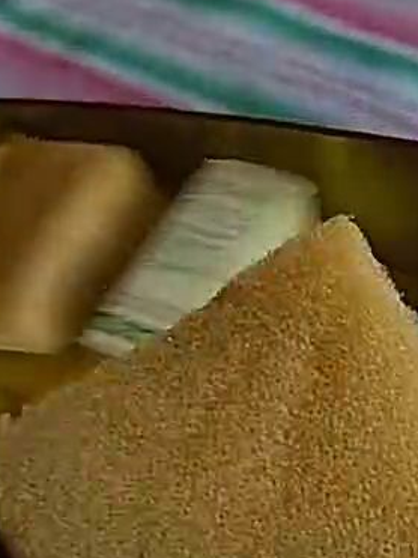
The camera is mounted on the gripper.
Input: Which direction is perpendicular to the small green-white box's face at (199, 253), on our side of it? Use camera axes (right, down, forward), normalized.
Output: (-0.16, -0.59, -0.79)
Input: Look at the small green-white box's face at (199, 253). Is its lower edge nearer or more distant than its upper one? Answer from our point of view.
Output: nearer
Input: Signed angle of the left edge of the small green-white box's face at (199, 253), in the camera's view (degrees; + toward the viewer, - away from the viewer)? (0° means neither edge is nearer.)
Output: -12
